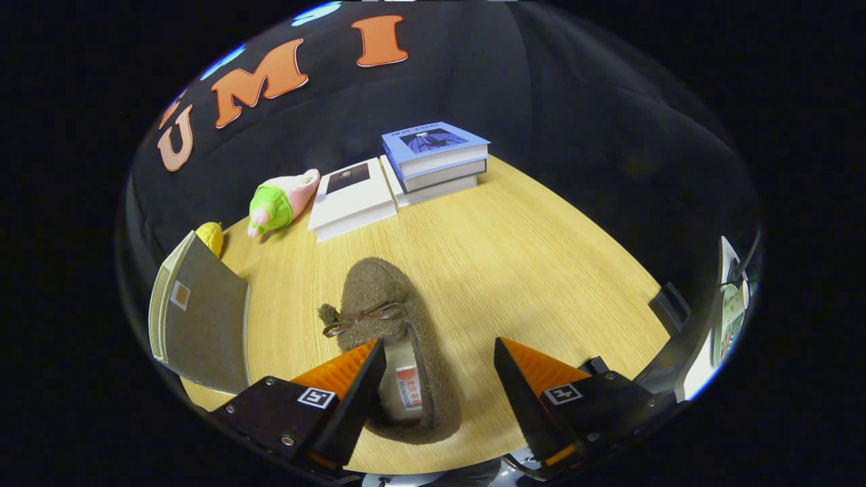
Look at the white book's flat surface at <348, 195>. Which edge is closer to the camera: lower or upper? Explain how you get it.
Normal (right, down, forward): x=-0.15, y=-0.67, z=-0.73
Result: the lower edge
